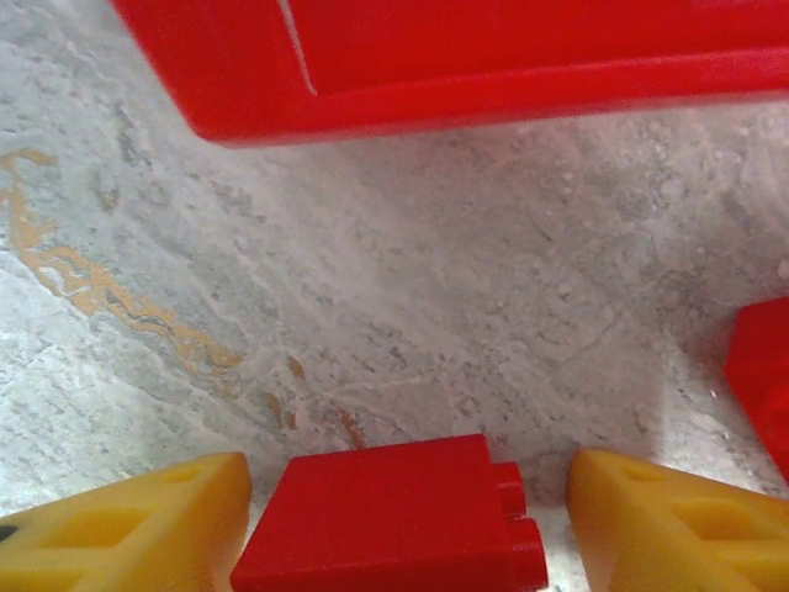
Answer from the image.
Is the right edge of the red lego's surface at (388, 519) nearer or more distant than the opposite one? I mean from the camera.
Nearer
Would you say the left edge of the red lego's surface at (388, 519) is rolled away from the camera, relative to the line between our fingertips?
Yes
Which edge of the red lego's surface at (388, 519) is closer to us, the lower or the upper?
Lower
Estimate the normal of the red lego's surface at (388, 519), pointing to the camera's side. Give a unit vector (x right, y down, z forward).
(-0.16, -0.97, -0.20)
